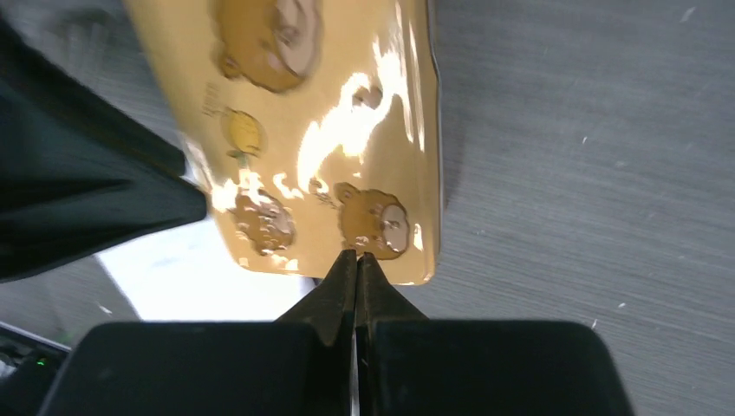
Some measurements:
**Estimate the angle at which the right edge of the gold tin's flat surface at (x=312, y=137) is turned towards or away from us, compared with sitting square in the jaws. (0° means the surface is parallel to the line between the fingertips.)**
towards by 17 deg

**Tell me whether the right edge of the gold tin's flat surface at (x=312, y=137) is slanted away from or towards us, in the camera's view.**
towards

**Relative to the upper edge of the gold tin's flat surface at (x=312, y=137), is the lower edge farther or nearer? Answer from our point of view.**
farther

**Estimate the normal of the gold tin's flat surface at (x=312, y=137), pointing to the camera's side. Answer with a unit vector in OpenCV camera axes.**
[-0.28, 0.50, -0.82]

